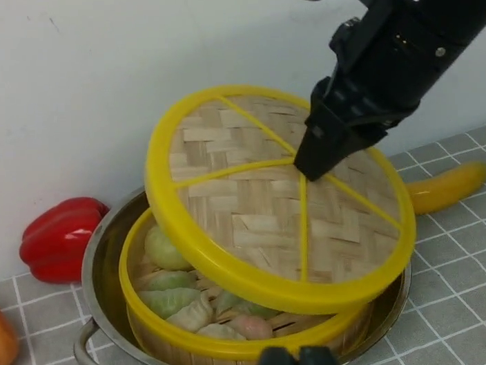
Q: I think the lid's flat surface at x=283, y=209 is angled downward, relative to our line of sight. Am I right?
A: Nope.
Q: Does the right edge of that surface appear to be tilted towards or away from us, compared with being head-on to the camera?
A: Away.
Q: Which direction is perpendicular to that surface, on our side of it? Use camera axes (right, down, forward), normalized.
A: (0.34, -0.61, -0.71)
